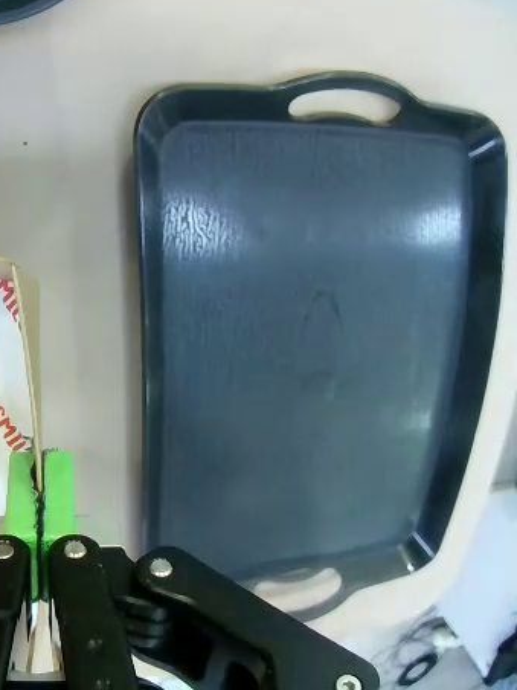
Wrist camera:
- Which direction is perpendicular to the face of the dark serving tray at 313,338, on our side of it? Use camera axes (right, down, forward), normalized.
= [0.37, 0.32, -0.87]
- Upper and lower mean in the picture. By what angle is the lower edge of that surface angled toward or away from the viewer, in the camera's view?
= Away by 20°.
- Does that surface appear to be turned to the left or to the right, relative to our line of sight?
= Right.
